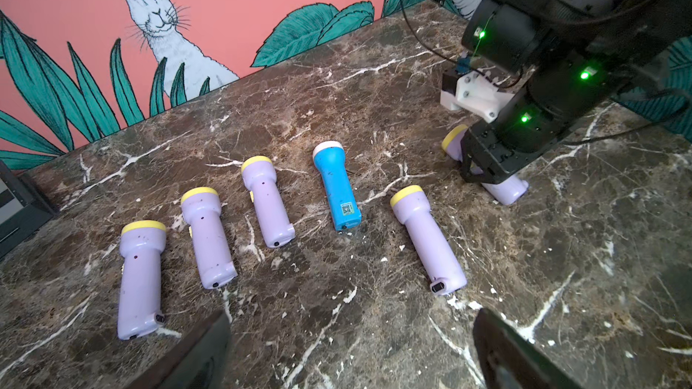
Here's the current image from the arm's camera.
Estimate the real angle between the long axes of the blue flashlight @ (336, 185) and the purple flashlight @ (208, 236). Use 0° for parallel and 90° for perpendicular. 11 degrees
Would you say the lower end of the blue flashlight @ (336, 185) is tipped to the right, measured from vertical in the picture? yes
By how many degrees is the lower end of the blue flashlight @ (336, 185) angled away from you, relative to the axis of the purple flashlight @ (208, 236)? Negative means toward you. 1
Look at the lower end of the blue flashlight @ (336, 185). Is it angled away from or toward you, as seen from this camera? toward
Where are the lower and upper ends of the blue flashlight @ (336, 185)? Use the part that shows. (349, 228) and (323, 142)
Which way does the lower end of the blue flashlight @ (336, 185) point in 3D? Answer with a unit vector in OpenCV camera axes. [0.29, 0.88, -0.38]
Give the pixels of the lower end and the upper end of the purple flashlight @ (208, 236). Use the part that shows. (220, 286) and (196, 187)
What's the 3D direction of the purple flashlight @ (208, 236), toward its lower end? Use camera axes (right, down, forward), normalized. [0.47, 0.79, -0.40]
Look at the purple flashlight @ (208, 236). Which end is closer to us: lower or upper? lower
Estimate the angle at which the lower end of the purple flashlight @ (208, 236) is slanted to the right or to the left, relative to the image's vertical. right by 14 degrees
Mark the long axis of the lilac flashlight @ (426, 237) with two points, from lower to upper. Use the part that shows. (454, 291) and (402, 189)
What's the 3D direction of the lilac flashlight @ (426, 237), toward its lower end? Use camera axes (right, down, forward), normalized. [0.34, 0.83, -0.45]
